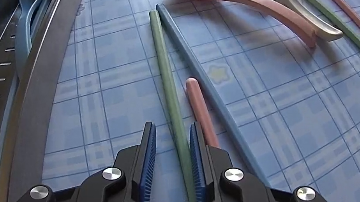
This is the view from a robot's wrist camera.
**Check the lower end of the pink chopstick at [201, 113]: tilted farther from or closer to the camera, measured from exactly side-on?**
Closer

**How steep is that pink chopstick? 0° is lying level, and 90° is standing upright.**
1 degree

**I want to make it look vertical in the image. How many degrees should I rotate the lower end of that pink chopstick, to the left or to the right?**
Turn it 21 degrees left

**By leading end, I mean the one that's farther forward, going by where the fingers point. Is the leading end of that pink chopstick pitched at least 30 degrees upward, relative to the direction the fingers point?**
Yes

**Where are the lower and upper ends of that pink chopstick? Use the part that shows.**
[215, 149] and [187, 78]

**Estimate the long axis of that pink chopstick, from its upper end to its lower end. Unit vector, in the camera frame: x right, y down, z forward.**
(0.30, 0.85, -0.43)

